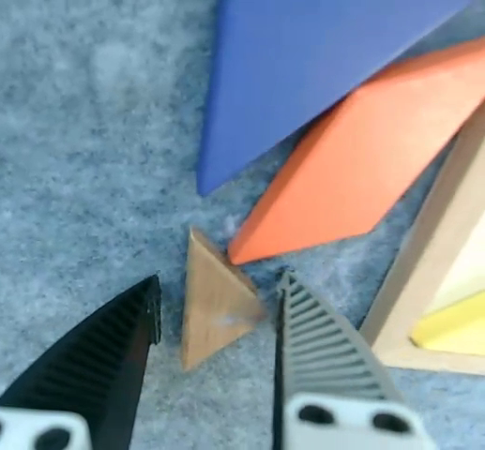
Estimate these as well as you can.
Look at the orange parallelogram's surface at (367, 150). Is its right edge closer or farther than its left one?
farther
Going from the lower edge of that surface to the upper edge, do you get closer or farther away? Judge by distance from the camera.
closer
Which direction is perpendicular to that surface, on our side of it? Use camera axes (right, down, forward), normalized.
x=0.11, y=0.49, z=-0.86
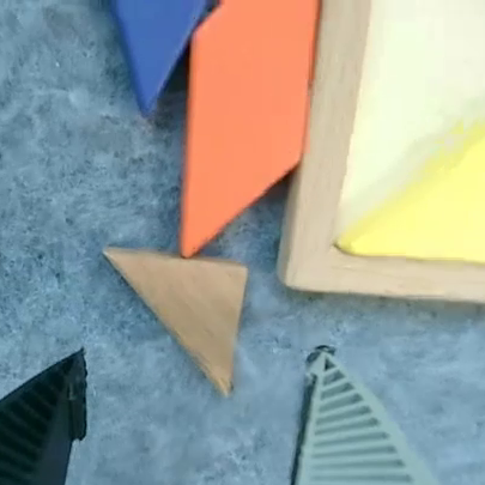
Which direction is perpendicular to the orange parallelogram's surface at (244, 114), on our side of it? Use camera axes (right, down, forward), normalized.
x=0.18, y=0.25, z=-0.95
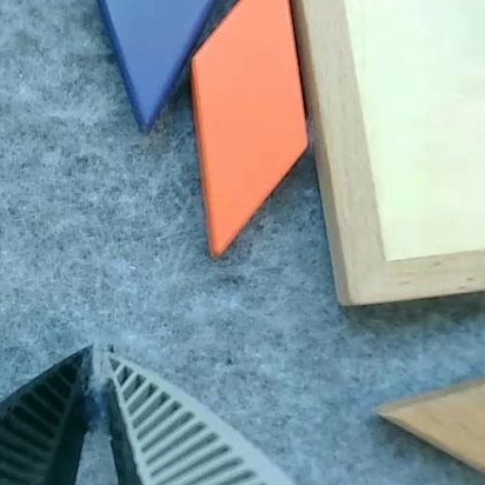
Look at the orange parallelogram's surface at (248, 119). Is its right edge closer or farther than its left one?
farther
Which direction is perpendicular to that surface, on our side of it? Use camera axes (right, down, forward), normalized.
x=0.23, y=-0.13, z=-0.96
